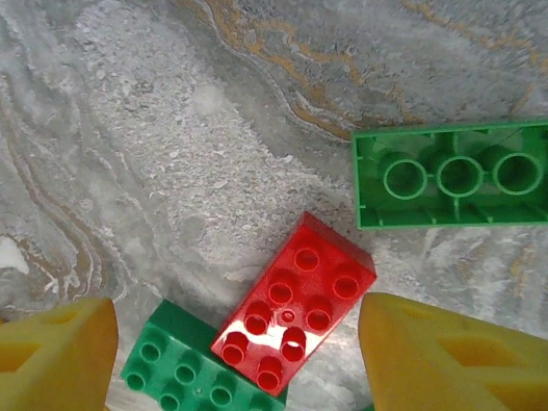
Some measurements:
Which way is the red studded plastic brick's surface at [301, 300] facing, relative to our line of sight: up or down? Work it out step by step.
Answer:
Normal (right, down, forward): (-0.06, 0.29, -0.95)
Result: down
